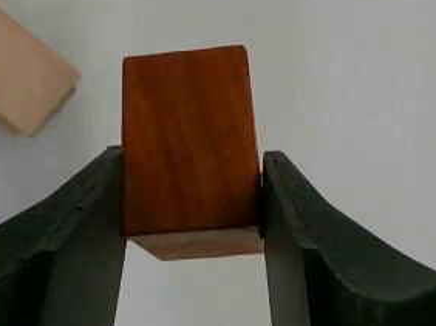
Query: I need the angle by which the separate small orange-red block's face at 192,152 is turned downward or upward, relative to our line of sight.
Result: up by 9 degrees
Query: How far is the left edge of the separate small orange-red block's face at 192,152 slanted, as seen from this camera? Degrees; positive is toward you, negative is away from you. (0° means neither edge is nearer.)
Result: -3
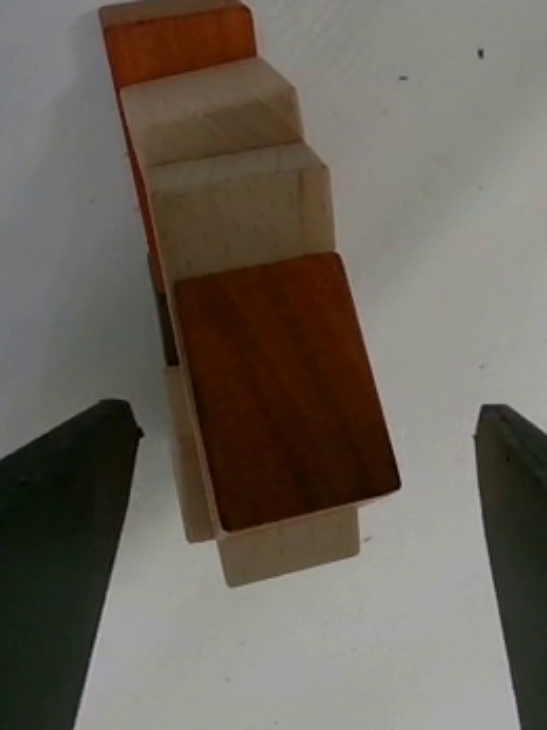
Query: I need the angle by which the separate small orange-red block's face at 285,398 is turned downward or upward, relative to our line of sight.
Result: up by 11 degrees
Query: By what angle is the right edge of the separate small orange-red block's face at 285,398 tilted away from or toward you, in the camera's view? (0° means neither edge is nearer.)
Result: away by 5 degrees
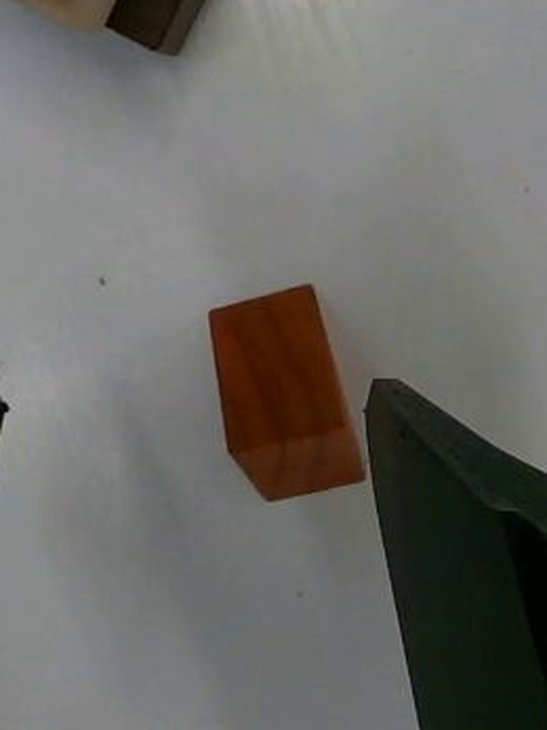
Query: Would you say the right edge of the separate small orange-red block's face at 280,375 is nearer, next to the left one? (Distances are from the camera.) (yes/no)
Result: yes
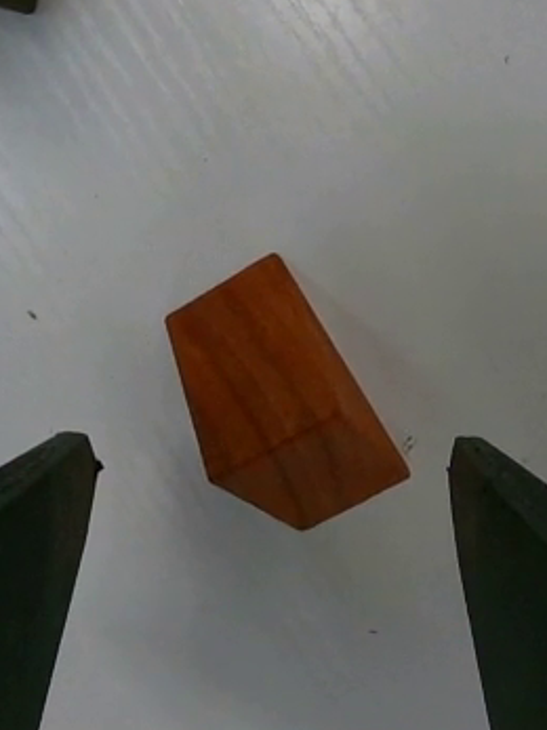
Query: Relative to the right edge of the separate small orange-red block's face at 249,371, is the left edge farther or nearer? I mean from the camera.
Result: farther
